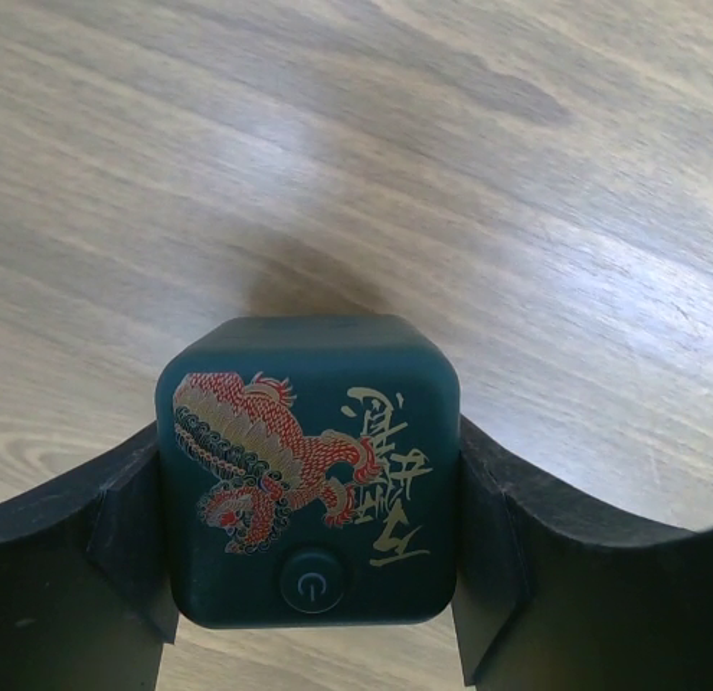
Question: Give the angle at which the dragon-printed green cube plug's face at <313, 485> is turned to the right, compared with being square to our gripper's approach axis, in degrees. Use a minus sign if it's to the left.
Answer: 2

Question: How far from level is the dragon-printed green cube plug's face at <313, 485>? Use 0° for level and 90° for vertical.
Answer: 11 deg

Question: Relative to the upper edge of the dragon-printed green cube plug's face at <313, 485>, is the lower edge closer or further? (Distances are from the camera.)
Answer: further

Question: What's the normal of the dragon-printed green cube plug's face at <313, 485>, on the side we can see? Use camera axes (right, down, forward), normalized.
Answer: [0.05, 0.15, -0.99]

